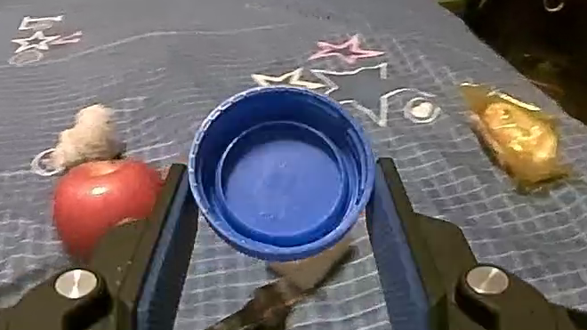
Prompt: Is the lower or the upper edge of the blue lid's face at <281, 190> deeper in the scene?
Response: the upper edge

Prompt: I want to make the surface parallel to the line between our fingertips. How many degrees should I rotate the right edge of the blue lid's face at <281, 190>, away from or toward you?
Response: turn it toward me by 2 degrees

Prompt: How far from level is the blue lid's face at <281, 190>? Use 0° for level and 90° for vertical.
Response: 28 degrees

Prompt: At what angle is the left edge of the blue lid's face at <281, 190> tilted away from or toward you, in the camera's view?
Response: toward me by 2 degrees

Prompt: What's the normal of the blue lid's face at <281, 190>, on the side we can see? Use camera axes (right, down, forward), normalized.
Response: (0.05, -0.42, -0.91)

